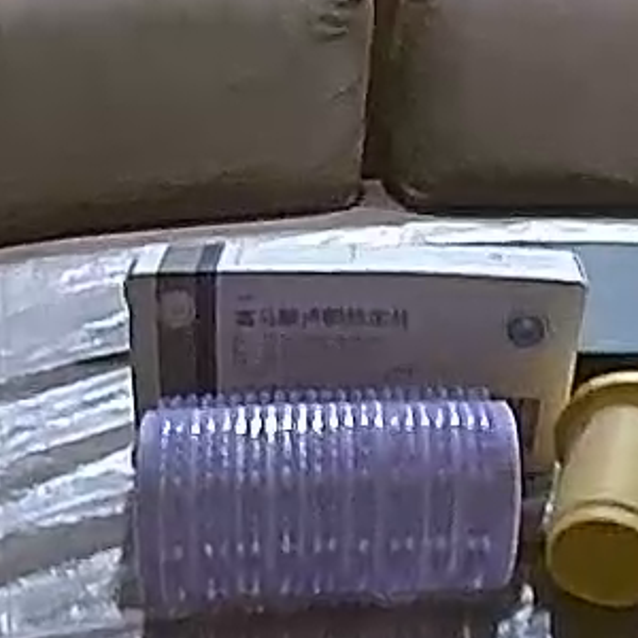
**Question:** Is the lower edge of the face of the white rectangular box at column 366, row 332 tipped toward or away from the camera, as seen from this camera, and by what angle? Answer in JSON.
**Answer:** {"direction": "away", "degrees": 20}

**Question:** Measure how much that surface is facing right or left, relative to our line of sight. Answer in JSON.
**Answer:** {"direction": "left", "degrees": 1}

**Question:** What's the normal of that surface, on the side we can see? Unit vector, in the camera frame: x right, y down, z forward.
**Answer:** [-0.04, 0.33, -0.94]

